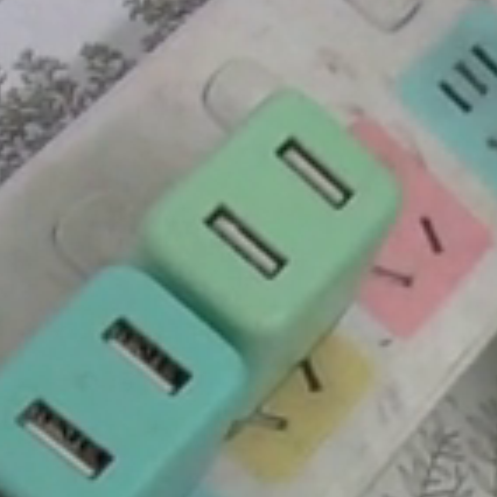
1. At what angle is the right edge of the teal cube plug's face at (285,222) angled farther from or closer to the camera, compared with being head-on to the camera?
17 degrees farther
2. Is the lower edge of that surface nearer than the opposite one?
Yep
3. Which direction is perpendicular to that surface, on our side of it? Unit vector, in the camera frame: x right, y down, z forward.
(0.23, -0.47, -0.85)
